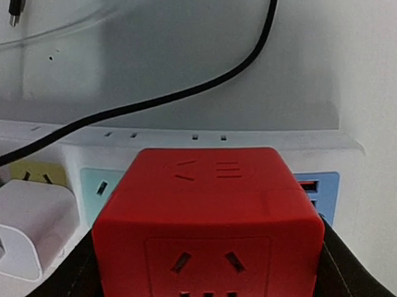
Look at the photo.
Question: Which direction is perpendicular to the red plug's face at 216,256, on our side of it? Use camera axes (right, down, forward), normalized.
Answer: [-0.01, 0.27, -0.96]

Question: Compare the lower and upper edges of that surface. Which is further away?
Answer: lower

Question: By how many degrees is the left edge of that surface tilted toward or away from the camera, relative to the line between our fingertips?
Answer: 1 degree toward

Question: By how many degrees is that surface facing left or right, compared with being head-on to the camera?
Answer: 3 degrees right

